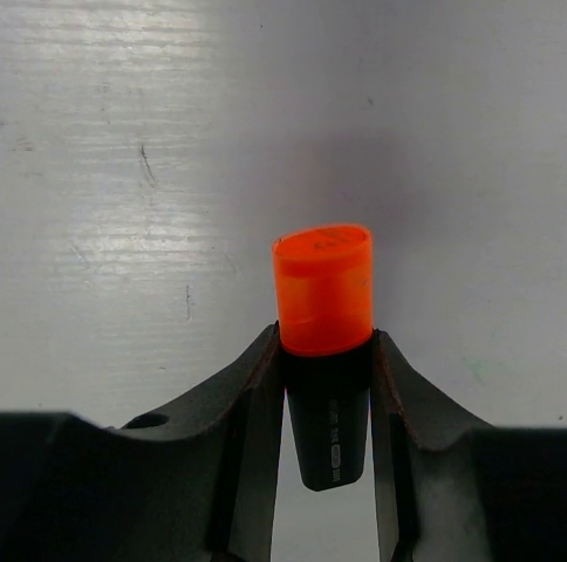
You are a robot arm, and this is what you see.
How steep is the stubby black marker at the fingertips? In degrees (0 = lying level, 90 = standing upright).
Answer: 1°
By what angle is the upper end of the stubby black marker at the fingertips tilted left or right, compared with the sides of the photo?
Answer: left by 3°
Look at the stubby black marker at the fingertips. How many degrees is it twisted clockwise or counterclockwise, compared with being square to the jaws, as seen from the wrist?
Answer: counterclockwise by 1°
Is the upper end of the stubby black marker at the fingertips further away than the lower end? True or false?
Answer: false
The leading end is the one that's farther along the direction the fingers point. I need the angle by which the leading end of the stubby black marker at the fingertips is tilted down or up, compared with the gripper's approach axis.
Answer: up by 69°
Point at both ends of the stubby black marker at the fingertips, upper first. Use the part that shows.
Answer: (322, 225) and (335, 489)
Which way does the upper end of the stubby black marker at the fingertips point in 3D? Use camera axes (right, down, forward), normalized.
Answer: [-0.09, -0.88, -0.47]
